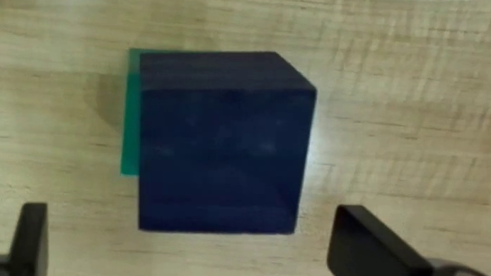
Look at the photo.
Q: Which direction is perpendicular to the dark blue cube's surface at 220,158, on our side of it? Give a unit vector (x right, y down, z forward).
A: [0.21, 0.33, -0.92]
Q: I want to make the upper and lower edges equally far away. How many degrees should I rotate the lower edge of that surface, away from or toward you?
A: turn it 22° toward me
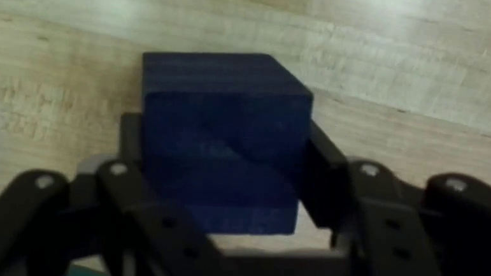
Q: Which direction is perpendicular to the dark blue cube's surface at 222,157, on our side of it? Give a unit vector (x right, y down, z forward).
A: [0.22, 0.34, -0.91]
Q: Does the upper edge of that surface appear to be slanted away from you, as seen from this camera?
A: nope
